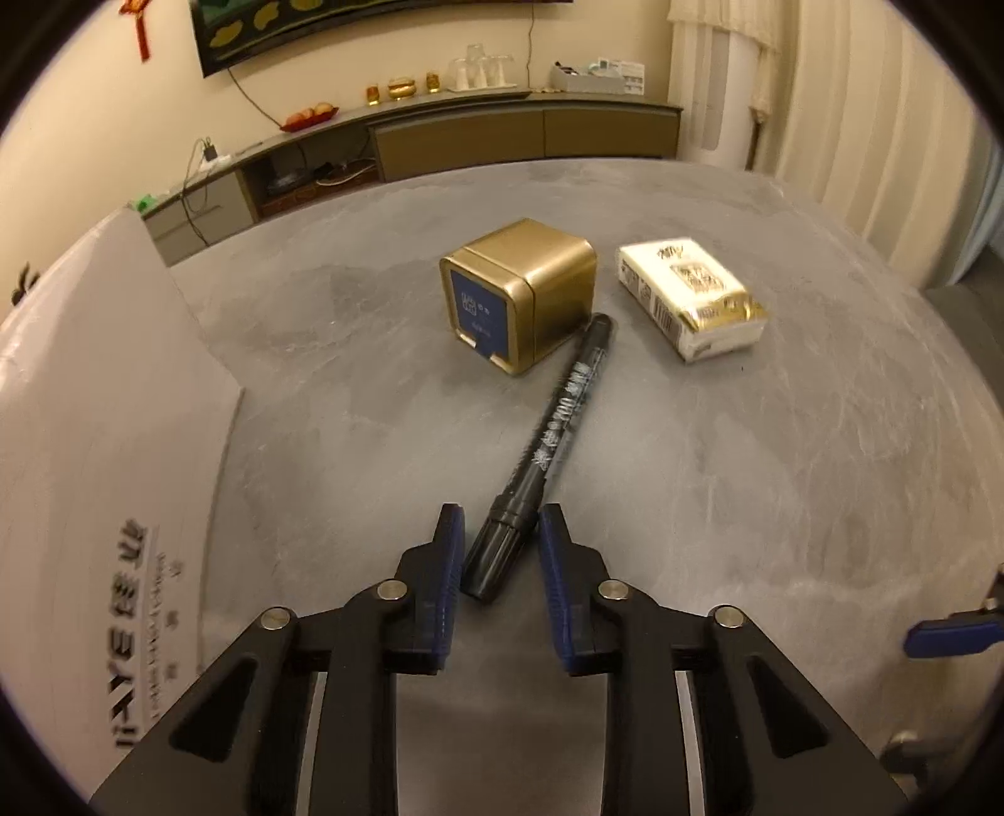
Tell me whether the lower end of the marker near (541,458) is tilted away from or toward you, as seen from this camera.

toward me

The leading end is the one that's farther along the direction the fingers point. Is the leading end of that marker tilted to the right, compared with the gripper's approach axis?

yes

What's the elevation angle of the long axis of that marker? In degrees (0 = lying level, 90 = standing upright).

1°

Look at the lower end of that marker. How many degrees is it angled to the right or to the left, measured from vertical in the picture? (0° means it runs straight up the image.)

to the left by 26°

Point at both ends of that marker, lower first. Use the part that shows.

(470,598) and (607,315)

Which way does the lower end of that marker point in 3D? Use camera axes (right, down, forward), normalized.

(-0.43, 0.74, -0.52)

